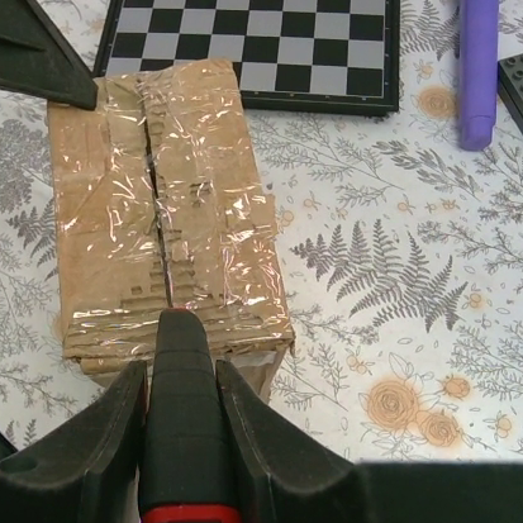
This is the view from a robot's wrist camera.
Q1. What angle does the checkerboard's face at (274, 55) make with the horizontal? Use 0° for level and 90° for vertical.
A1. 0 degrees

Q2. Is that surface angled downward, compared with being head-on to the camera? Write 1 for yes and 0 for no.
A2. 0

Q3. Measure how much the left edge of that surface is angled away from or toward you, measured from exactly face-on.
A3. toward me by 3 degrees

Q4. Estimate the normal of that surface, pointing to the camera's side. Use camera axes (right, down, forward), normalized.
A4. [0.04, -0.40, -0.92]

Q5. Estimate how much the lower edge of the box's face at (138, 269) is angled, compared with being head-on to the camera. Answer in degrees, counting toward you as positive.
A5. 23

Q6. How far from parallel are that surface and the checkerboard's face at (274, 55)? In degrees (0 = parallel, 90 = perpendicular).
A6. 3 degrees

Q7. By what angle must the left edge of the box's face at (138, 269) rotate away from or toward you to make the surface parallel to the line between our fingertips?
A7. turn it toward me by 8 degrees

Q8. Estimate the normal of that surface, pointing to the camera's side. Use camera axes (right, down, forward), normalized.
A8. [-0.01, -0.40, -0.92]

